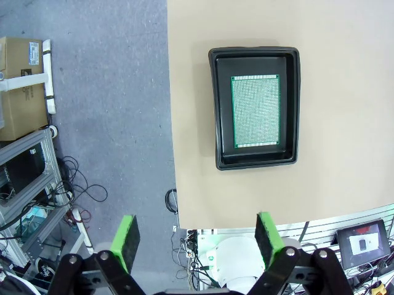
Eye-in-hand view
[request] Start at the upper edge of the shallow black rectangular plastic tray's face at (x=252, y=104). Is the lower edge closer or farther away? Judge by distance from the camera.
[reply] Farther away
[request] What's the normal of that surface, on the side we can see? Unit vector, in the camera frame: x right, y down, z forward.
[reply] [-0.02, 0.35, -0.93]
